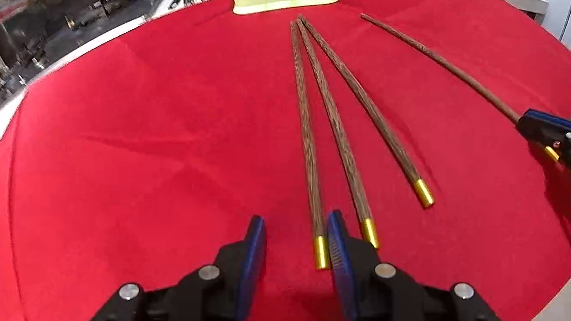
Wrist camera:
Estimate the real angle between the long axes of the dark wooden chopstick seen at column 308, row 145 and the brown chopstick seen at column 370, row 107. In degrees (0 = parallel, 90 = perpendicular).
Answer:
12°
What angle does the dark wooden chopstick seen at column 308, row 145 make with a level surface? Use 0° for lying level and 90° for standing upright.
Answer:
0°
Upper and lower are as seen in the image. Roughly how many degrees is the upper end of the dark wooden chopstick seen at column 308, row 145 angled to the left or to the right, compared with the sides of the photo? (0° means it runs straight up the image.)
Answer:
7° left
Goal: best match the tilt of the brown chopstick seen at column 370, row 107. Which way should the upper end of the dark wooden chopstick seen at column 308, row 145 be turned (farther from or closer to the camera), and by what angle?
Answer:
turn it 2° closer to the camera
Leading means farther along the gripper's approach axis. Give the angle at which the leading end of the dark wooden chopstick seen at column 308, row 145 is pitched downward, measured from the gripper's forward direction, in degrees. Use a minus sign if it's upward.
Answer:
-38
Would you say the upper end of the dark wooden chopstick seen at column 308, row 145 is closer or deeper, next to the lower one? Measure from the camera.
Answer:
deeper
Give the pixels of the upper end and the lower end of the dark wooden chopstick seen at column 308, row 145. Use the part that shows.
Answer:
column 292, row 21 and column 322, row 269
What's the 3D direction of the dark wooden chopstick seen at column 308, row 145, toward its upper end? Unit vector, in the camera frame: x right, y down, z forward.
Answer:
[-0.04, -0.80, 0.59]
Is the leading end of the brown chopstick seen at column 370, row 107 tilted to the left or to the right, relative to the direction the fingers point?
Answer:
left
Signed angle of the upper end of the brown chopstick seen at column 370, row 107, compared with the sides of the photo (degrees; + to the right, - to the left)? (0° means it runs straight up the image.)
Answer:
-34
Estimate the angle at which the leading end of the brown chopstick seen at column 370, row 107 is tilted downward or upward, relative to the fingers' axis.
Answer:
36° up
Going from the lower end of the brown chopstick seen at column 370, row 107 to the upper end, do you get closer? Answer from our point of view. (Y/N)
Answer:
N
